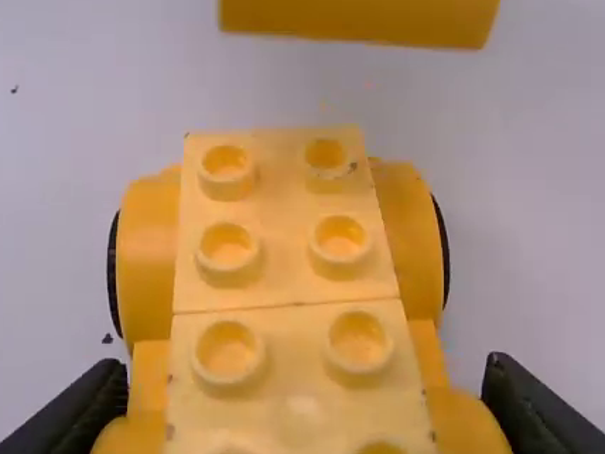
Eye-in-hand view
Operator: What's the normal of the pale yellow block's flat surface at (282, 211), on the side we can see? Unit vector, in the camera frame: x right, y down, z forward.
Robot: (0.00, -0.59, -0.80)
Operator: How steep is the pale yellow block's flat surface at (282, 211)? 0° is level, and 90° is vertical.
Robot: 1°
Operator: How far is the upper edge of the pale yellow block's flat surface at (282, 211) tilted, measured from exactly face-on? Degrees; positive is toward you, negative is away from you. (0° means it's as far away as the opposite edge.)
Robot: -38
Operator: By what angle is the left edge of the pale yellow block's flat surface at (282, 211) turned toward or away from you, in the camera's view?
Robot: 2° away
